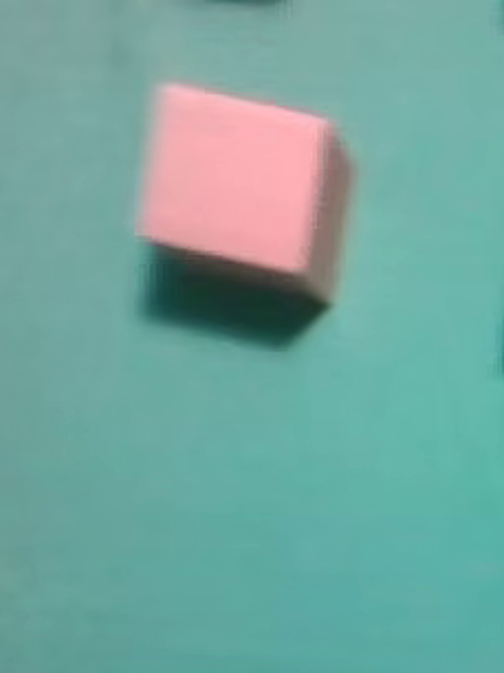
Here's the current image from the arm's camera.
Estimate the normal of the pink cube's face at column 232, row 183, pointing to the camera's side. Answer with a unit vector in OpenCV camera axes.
[-0.23, -0.01, -0.97]
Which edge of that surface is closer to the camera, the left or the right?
the right edge
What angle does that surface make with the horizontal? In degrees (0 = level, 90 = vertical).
7°
